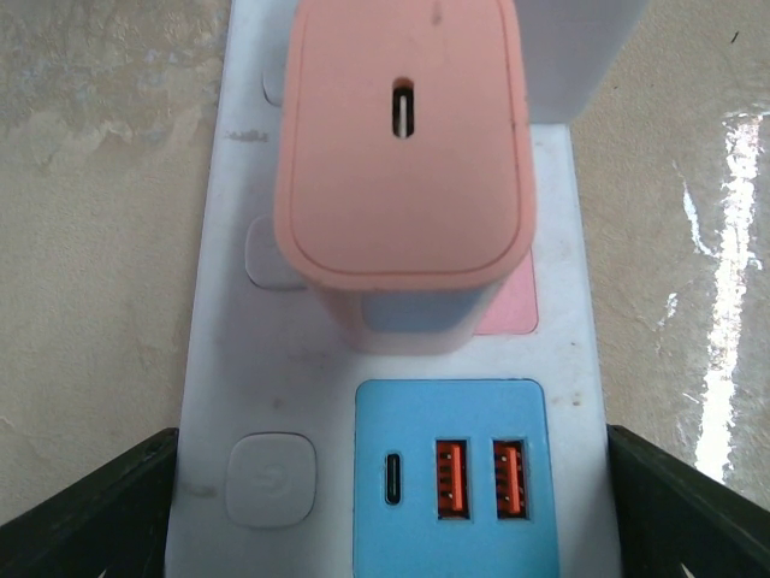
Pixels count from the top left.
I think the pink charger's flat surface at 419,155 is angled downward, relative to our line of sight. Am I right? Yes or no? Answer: No.
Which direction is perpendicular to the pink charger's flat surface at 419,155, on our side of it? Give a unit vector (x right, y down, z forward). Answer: [-0.03, -0.29, -0.96]
